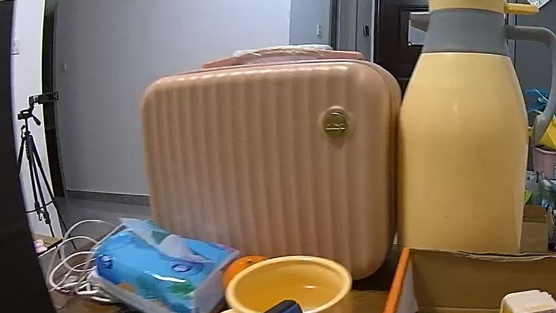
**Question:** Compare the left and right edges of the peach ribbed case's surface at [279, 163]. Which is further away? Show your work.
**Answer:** Normal (right, down, forward): x=-0.40, y=0.19, z=-0.90
Result: left

